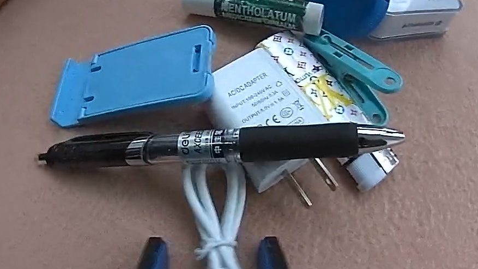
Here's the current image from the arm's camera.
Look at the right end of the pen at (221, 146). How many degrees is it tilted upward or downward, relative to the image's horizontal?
2° up
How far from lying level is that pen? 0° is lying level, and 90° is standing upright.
14°
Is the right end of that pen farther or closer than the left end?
closer
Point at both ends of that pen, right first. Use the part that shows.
(404, 139) and (37, 155)
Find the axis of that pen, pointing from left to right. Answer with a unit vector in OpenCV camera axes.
[0.98, -0.05, -0.21]
